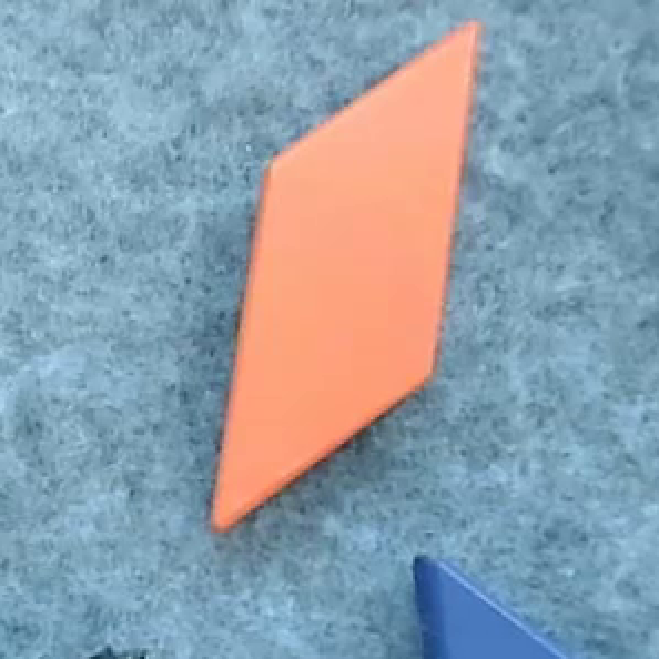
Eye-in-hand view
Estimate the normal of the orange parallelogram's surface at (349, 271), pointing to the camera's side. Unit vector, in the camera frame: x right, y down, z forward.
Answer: [0.13, -0.27, -0.95]
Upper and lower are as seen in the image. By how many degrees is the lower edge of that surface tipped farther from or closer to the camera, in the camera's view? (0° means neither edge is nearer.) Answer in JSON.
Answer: {"direction": "closer", "degrees": 19}
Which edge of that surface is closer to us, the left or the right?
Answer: the left edge
